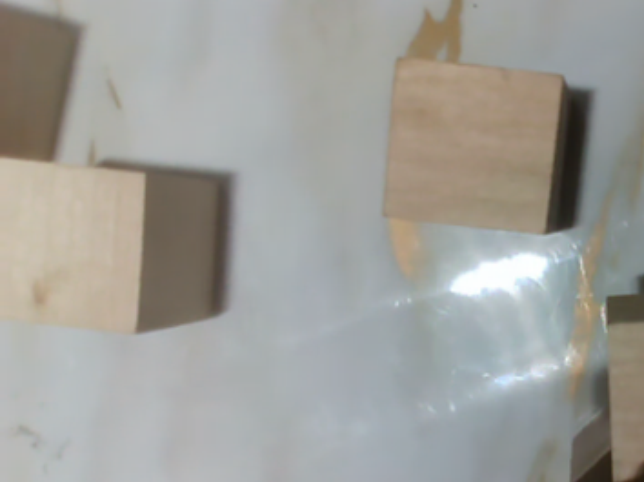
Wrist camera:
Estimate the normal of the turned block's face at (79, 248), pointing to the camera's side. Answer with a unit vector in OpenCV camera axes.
x=-0.30, y=0.03, z=-0.95
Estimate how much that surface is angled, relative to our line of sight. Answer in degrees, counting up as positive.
-3
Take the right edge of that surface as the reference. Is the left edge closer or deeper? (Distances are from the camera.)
Deeper
